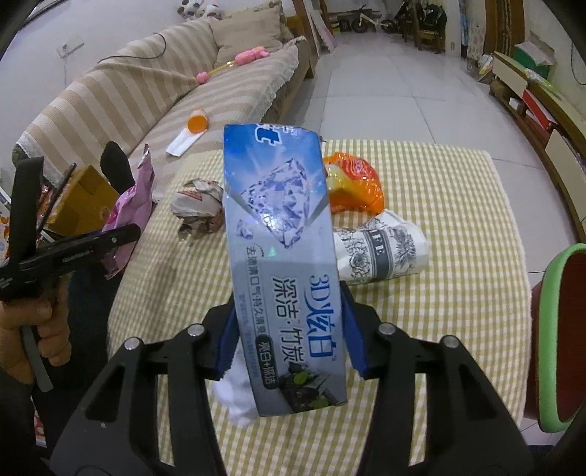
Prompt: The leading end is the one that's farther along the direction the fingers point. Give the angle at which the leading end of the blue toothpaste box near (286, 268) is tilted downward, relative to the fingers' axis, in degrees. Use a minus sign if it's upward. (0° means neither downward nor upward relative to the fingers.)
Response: -70

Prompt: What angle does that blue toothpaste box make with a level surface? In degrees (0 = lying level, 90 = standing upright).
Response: 28°.

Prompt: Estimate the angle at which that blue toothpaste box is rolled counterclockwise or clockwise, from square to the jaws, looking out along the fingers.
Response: CCW by 6°.

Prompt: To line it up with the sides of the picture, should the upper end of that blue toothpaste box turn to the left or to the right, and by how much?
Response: Turn it right by 6°.

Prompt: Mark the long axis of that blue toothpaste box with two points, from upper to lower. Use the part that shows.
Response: (273, 119) and (301, 414)

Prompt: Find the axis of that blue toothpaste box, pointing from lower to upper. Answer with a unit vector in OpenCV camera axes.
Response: (-0.10, -0.99, 0.06)

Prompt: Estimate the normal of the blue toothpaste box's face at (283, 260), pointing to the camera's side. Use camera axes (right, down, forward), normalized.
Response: (0.21, -0.08, -0.97)

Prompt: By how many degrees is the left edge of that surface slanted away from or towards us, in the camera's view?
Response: Towards by 10°.

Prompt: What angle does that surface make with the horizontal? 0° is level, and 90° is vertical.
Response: 37°.

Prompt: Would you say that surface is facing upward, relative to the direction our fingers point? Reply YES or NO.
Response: YES

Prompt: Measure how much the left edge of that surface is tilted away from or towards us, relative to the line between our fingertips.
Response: Towards by 12°.

